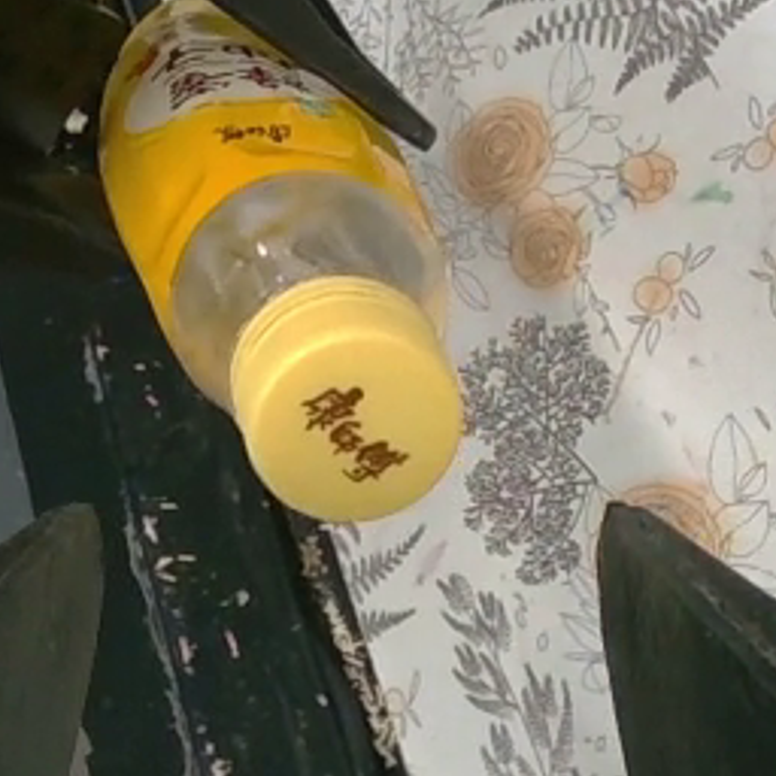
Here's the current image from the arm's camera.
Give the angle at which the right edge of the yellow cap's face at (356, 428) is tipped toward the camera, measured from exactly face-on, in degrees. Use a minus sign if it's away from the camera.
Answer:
-6
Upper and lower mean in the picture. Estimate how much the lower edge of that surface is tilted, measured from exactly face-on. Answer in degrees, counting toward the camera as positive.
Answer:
-27
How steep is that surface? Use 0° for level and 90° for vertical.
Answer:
55 degrees.
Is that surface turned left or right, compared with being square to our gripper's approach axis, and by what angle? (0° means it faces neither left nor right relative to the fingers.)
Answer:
7 degrees right.
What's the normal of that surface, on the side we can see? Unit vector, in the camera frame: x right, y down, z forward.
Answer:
(0.12, 0.42, -0.90)
